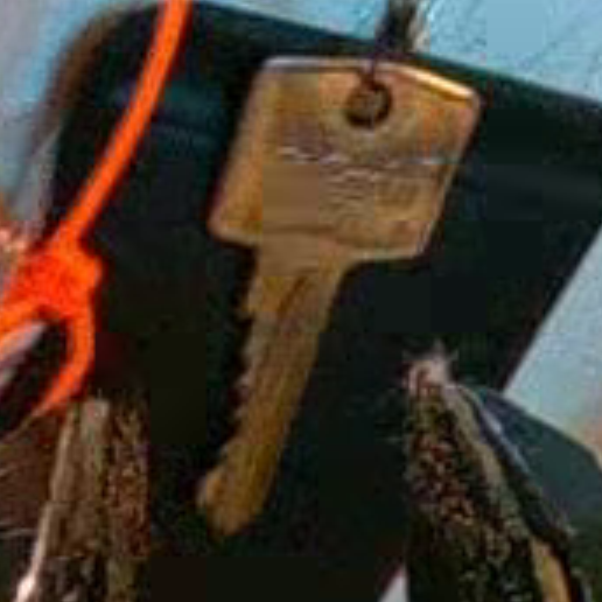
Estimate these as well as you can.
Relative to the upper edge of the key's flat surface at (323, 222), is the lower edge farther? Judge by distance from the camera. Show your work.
Normal (right, down, forward): [0.45, 0.52, -0.73]
Result: yep
